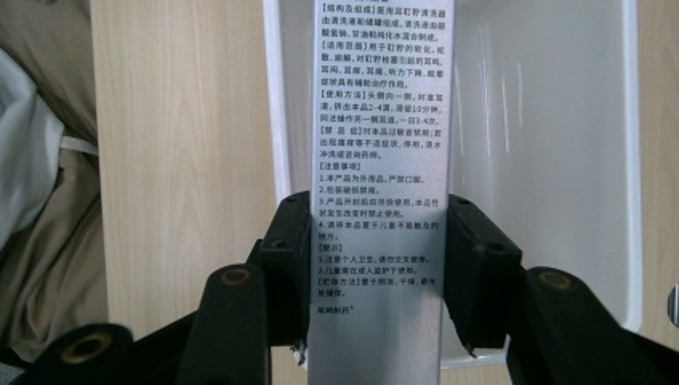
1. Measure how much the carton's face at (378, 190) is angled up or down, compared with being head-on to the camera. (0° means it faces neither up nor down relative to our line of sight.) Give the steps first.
Normal (right, down, forward): x=0.06, y=0.06, z=-1.00
Result: Down by 3°
